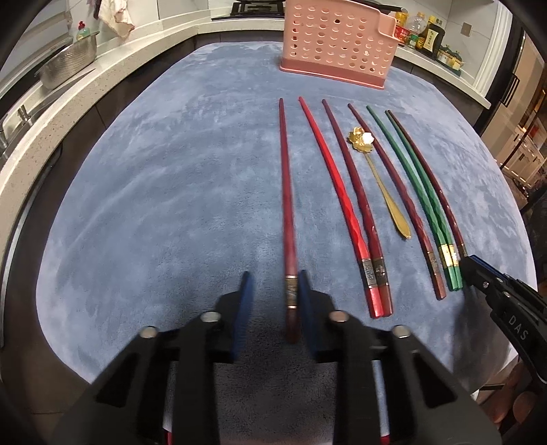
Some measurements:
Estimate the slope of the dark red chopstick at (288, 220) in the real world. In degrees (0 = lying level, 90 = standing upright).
0°.
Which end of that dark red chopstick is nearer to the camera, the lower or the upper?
The lower end.
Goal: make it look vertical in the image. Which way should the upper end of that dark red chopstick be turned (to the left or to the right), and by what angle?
Turn it 3° to the right.
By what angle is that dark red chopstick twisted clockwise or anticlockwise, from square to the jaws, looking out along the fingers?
1° anticlockwise.
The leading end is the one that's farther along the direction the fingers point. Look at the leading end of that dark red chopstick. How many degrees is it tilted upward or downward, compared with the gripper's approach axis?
46° upward.
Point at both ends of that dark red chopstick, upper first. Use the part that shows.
(280, 98) and (292, 343)
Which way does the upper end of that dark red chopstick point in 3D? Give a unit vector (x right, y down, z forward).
(-0.01, -0.88, 0.47)
